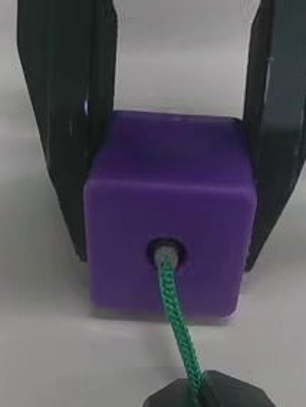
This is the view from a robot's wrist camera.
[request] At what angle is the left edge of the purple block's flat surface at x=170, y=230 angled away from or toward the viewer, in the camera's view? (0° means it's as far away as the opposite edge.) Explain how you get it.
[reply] Normal (right, down, forward): x=-0.05, y=0.48, z=-0.88
Result: 2° away from the viewer
